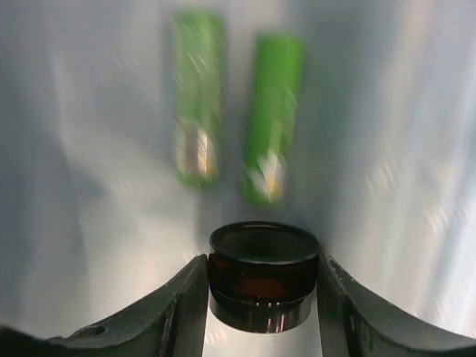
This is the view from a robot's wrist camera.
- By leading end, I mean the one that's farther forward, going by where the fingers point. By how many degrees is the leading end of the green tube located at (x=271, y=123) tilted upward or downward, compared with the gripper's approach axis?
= 54 degrees up
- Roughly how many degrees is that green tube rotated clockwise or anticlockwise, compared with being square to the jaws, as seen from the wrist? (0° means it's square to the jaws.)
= 9 degrees clockwise
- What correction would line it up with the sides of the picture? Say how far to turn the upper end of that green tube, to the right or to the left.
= turn it 6 degrees left
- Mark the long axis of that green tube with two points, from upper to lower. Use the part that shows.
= (x=281, y=33) and (x=262, y=204)
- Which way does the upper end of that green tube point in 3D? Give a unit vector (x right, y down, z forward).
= x=0.10, y=-0.99, z=-0.14
